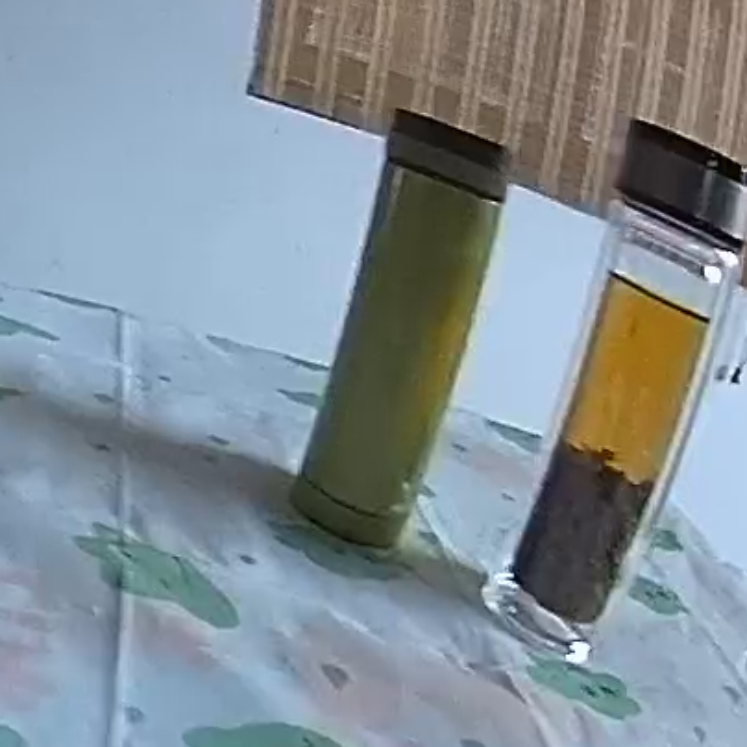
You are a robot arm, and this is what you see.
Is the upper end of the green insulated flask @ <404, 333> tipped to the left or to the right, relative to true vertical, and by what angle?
0 deg
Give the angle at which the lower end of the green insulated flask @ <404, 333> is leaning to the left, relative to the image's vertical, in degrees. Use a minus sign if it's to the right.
16
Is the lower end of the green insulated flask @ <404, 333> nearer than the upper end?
no
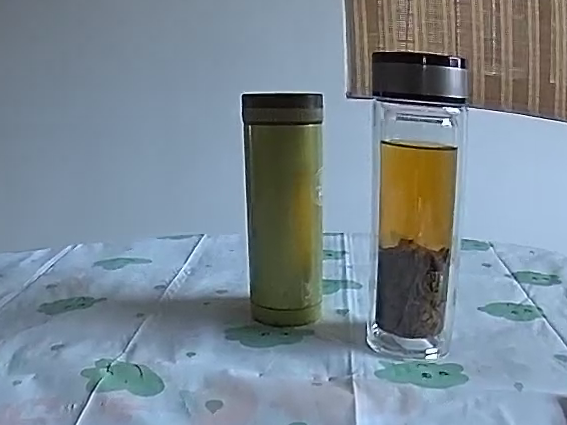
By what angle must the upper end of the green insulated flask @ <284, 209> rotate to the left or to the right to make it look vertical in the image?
turn it 1 deg right
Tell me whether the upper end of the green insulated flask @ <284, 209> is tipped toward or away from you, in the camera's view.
toward
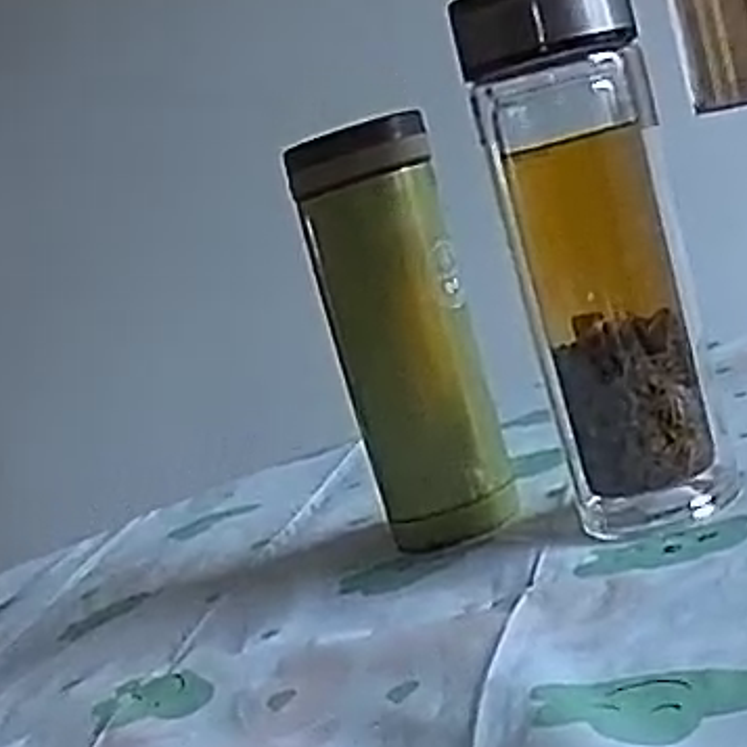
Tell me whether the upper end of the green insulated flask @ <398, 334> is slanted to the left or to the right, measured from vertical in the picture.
left
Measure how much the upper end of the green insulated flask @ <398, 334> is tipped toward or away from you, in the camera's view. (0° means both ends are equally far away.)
6 deg toward
